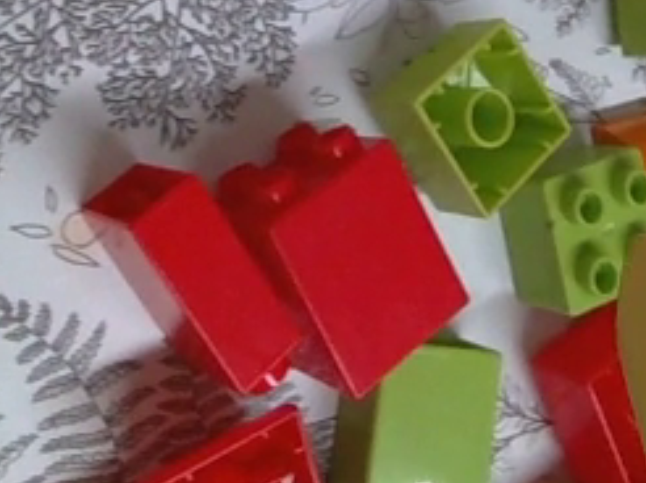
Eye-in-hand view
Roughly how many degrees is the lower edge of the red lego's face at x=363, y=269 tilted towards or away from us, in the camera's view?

away from us by 9°

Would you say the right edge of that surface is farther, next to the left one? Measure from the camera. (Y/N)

Y

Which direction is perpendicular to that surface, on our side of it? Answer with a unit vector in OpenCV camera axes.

x=0.47, y=0.12, z=-0.87

